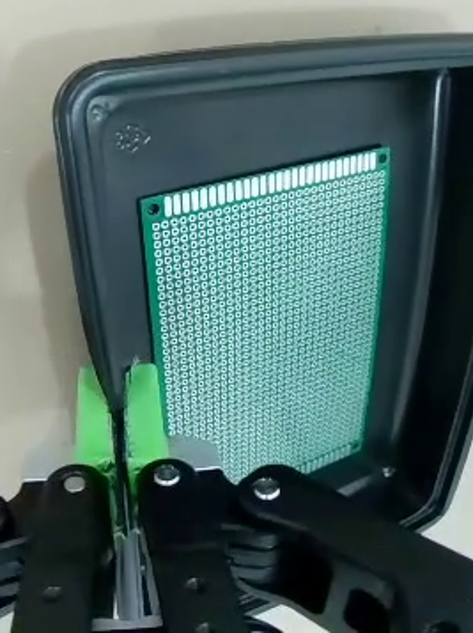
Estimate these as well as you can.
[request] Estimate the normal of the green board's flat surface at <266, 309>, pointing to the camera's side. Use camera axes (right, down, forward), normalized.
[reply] (0.47, 0.45, -0.76)
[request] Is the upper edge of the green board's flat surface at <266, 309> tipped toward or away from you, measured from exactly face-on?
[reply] toward
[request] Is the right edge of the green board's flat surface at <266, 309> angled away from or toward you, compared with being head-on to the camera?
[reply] away
